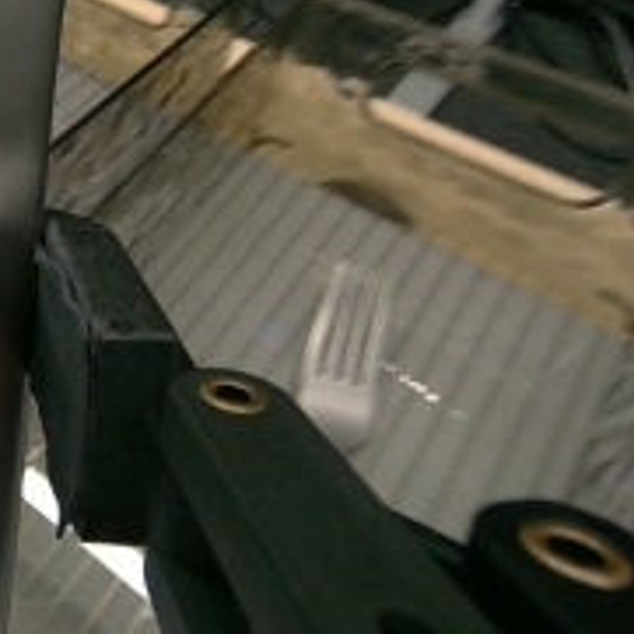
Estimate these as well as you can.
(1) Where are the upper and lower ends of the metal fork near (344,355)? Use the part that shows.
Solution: (360,263) and (329,449)
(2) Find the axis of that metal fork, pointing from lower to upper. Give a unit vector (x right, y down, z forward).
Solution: [0.15, -0.71, 0.69]
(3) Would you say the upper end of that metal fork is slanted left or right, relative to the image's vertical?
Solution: right
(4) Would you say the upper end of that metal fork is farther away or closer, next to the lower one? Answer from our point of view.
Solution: farther away
